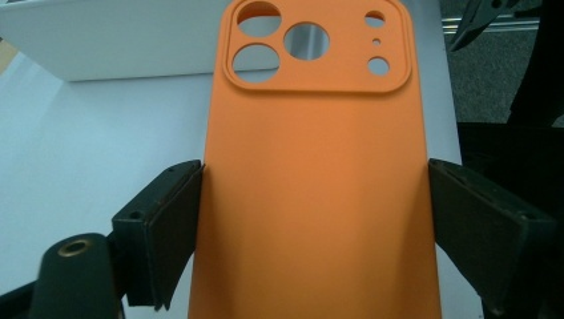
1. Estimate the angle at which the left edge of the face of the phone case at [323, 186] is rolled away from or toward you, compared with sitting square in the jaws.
away by 2°
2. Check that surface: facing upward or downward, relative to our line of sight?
up
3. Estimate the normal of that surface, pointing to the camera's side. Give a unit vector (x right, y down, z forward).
x=-0.03, y=-0.27, z=-0.96
